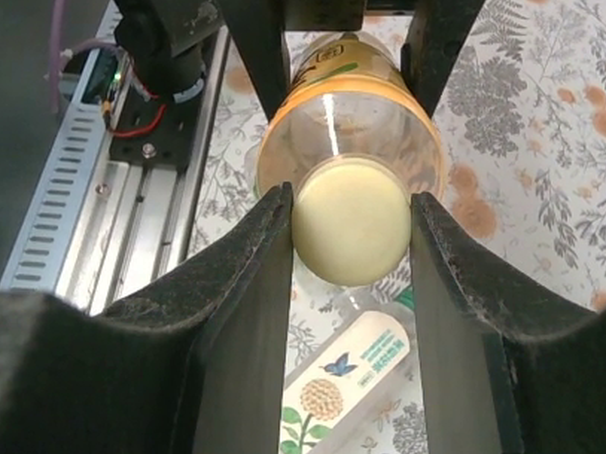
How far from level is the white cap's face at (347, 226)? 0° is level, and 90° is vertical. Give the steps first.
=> Normal (right, down, forward): [-0.09, 0.34, -0.94]
Up: [0.10, -0.44, -0.89]
Result: 47°
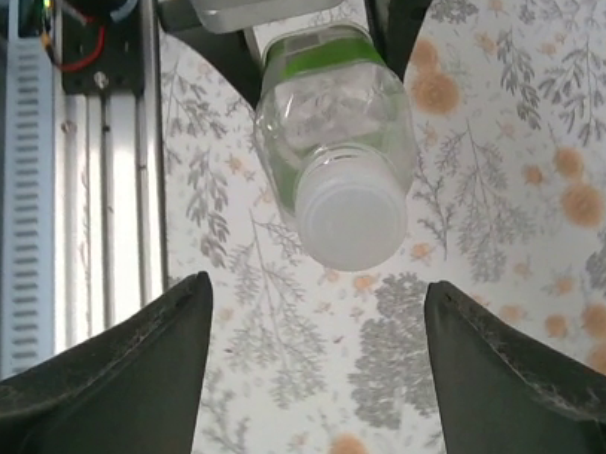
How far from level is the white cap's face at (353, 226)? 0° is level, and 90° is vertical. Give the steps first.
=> Normal (right, down, forward): [0.06, 0.42, -0.90]
Up: [0.06, -0.22, -0.97]
Result: 38°
